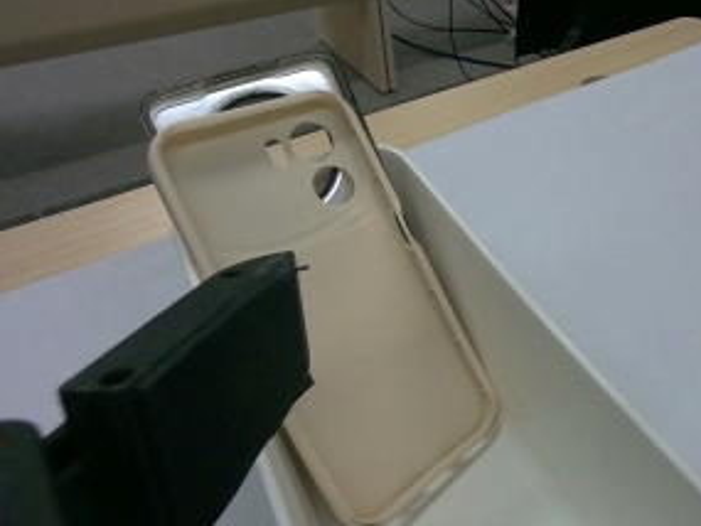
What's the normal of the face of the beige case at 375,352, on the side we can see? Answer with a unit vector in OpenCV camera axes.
x=0.20, y=-0.12, z=-0.97

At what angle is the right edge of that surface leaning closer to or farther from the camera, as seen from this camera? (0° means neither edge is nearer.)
Farther from the camera by 14°

